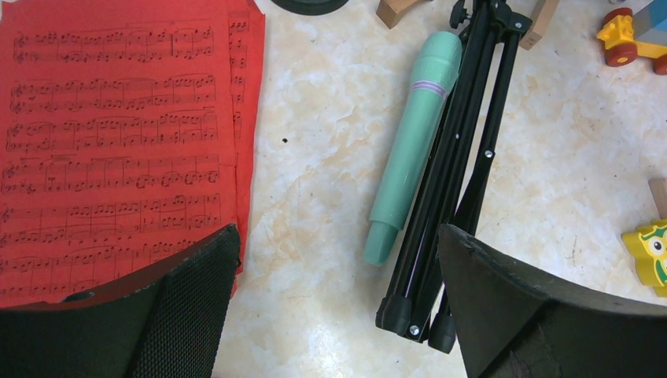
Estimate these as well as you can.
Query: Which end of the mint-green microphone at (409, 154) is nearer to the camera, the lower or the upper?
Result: the lower end
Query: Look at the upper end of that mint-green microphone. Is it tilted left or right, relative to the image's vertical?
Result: right
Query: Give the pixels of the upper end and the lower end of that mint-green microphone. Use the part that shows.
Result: (448, 32) and (373, 264)
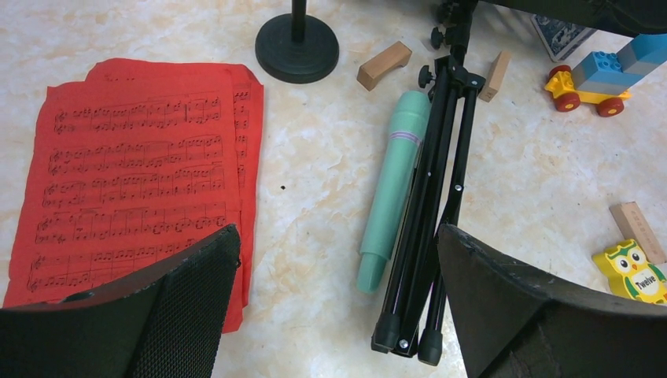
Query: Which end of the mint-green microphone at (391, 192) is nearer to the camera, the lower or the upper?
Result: the lower end
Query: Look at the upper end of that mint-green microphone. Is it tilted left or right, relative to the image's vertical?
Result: right
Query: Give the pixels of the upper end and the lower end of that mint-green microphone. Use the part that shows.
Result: (416, 91) and (365, 292)
